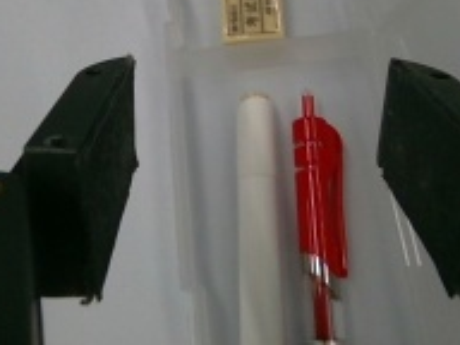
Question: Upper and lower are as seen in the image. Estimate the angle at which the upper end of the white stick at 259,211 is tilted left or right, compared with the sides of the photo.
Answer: left by 1 degree

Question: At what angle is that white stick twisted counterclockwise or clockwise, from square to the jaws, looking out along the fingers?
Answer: 0 degrees

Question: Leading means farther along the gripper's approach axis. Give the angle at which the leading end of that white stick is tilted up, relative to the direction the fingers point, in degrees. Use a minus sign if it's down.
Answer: 55

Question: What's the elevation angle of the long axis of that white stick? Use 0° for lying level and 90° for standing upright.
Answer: 7 degrees

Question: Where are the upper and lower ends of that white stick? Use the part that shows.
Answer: 256,94 and 262,344

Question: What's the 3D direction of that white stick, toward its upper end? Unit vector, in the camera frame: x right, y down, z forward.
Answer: x=0.00, y=-1.00, z=0.07

